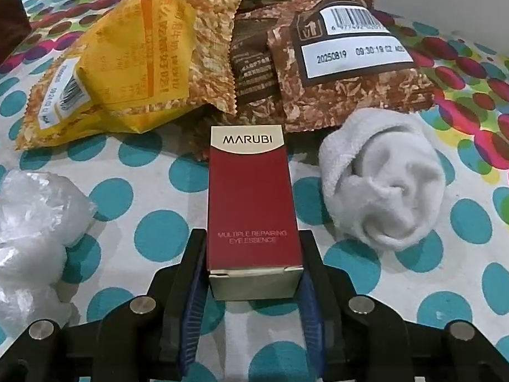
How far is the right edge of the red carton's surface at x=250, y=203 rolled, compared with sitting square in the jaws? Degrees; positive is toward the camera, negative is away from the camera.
3
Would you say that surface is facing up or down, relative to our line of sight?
up
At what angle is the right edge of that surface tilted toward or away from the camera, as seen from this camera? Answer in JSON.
{"direction": "toward", "degrees": 3}
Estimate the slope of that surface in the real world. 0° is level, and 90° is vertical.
1°
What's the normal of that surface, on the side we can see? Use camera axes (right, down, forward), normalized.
[-0.04, -0.55, -0.84]
